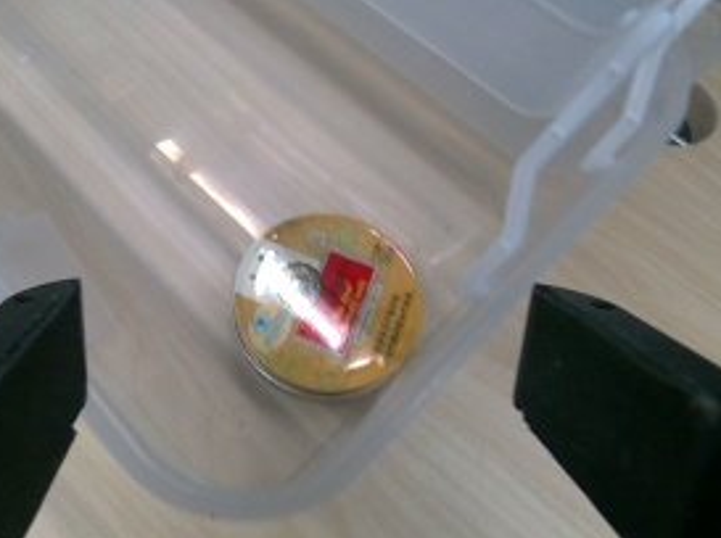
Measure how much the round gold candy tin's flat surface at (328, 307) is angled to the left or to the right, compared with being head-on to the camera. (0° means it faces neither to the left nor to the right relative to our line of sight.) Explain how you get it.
Normal (right, down, forward): [0.17, -0.33, -0.93]
Result: 7 degrees right
